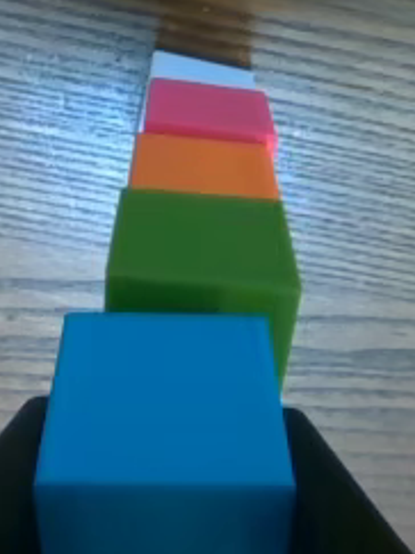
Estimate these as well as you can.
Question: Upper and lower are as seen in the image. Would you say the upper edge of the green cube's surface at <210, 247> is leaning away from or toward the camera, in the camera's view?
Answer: away from the camera

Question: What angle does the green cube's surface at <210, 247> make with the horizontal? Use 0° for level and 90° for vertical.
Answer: 82 deg

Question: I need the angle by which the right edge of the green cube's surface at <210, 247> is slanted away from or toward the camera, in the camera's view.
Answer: away from the camera by 6 deg

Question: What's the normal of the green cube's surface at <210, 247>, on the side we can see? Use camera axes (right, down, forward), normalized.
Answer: (0.06, -0.75, -0.65)

